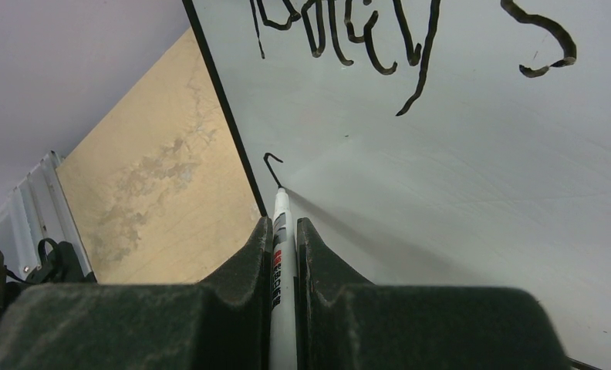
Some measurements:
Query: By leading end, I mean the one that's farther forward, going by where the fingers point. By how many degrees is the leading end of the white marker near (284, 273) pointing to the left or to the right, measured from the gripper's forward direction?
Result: left by 1 degree
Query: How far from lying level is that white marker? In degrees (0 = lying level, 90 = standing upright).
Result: 36 degrees
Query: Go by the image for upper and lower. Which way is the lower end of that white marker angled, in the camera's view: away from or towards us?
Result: towards
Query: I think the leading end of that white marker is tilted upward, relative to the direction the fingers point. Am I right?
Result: no
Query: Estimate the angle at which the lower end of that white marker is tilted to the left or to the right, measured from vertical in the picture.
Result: 0 degrees
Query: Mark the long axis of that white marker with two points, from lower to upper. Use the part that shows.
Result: (284, 369) and (284, 187)
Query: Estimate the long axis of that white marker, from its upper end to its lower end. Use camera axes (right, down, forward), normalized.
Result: (0.06, 0.36, -0.93)
